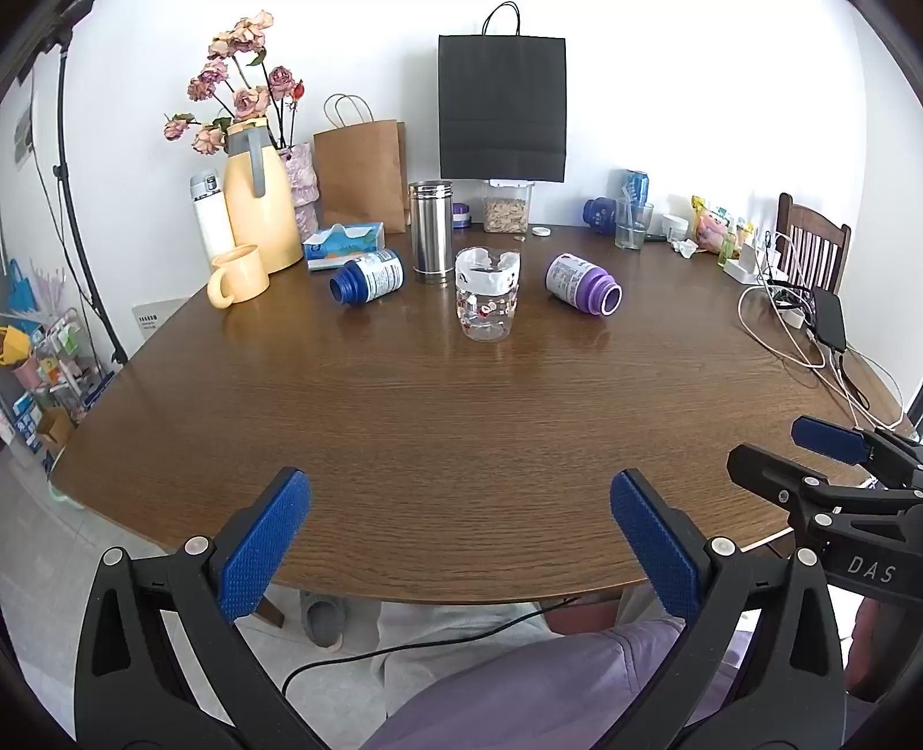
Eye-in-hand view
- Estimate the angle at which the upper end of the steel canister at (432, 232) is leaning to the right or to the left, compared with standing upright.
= left by 1°
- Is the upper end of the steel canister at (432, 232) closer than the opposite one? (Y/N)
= Y
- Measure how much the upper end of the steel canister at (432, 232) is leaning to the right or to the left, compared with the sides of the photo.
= left by 4°
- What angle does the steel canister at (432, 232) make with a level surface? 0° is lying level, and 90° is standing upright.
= 87°
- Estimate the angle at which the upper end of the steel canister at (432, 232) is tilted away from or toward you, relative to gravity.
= away by 3°
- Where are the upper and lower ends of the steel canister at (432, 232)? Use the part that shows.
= (428, 180) and (436, 283)
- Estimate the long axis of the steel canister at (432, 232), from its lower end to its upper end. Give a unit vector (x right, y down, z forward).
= x=-0.04, y=-0.80, z=-0.60
